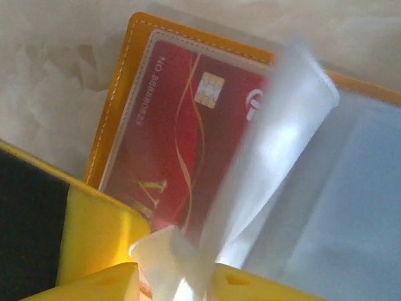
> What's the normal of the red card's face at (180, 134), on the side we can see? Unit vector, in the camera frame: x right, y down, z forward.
x=-0.38, y=-0.05, z=-0.92
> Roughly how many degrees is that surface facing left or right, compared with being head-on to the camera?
Left by 26°
